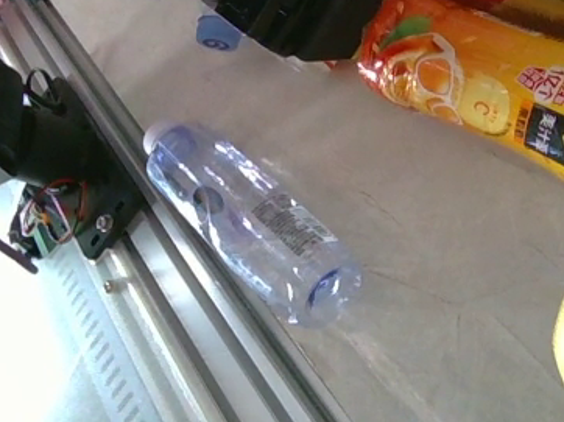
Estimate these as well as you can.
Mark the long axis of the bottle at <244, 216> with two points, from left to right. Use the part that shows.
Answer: <152, 125> and <340, 312>
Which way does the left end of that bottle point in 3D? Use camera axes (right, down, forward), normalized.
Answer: x=-0.60, y=-0.54, z=0.59
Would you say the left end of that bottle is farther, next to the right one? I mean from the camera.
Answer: yes
